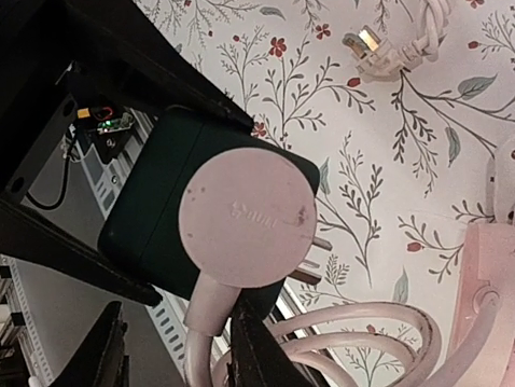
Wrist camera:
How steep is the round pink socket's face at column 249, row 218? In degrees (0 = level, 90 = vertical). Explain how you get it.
Normal (right, down, forward): [0.17, -0.18, -0.97]
Up: [-0.53, -0.01, -0.85]
Result: 43 deg
